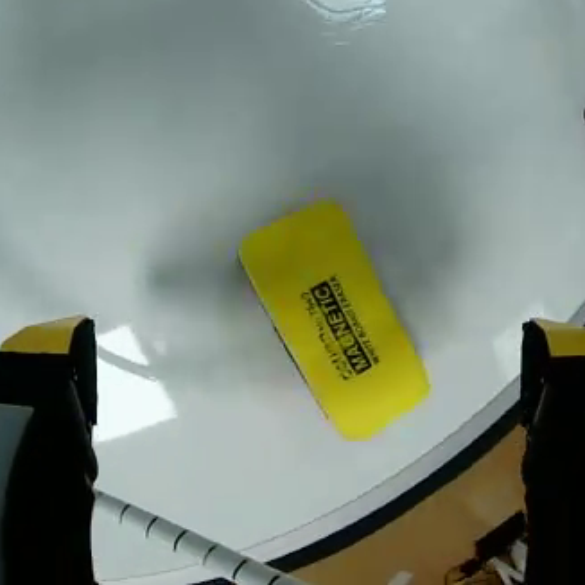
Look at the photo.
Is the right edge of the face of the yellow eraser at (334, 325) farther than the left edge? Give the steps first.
Normal (right, down, forward): (0.17, 0.04, -0.98)
Result: Yes.
